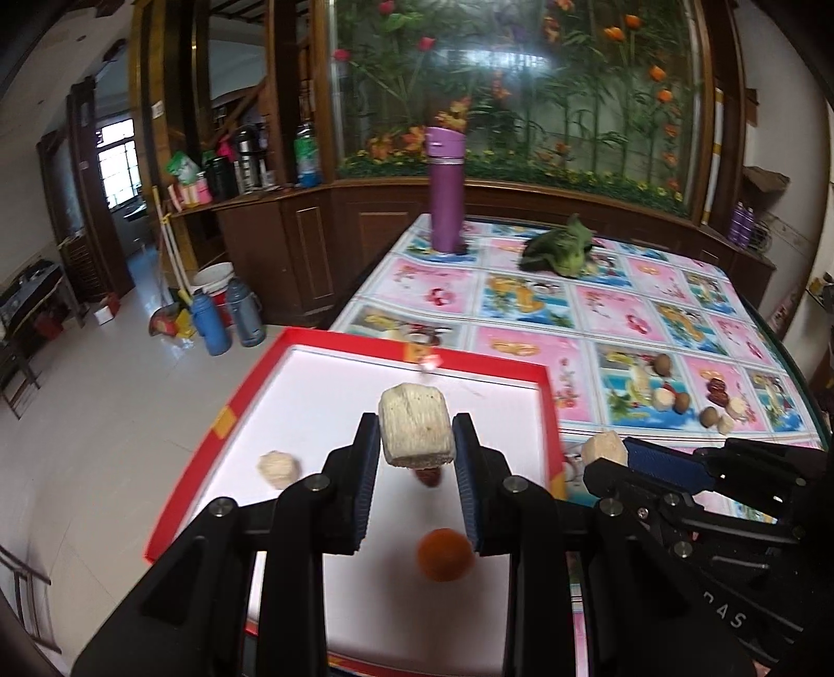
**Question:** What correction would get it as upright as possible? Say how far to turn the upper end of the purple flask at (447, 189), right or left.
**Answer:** Turn it 3° right.

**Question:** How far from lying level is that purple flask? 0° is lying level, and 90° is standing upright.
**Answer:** 87°.

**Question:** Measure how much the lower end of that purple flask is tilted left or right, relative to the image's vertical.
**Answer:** 0°.

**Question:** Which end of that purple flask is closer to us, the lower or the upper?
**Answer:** Upper.

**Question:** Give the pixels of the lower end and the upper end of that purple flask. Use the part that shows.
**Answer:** (447, 252) and (446, 126)

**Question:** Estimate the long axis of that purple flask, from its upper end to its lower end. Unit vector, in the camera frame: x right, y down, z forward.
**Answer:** (0.03, 0.78, 0.62)

